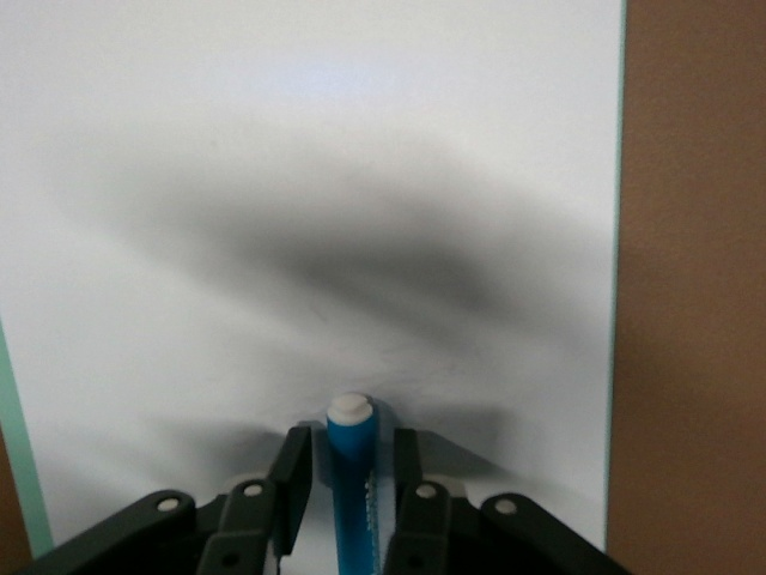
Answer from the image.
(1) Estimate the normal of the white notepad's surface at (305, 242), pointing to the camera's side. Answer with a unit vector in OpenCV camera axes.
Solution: [-0.06, 0.20, -0.98]
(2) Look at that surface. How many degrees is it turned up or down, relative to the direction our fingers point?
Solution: 5 deg down
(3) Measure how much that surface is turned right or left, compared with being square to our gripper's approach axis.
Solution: 4 deg left
